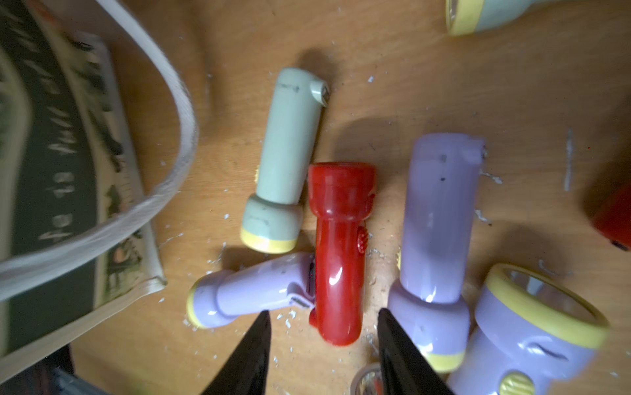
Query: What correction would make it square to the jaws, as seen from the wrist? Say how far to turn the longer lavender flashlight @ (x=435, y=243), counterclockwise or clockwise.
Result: Turn it 3 degrees counterclockwise
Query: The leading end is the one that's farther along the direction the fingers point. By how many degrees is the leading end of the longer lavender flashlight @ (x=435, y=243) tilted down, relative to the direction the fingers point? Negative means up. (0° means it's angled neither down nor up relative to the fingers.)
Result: -68
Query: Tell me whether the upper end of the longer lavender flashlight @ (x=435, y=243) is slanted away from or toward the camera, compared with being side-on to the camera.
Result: Toward the camera
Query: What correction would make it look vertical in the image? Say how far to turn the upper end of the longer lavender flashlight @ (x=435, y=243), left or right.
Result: Turn it 5 degrees left
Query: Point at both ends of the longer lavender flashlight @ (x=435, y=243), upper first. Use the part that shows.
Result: (x=445, y=132) and (x=424, y=366)
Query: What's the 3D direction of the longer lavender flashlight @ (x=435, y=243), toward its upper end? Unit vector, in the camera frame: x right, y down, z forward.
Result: [0.05, -0.99, -0.09]
